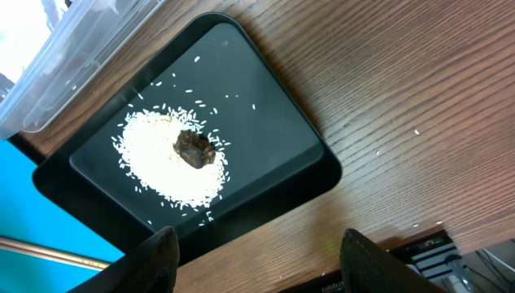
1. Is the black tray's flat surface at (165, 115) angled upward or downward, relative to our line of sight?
down
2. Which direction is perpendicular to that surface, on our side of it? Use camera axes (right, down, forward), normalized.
[-0.05, 0.49, -0.87]
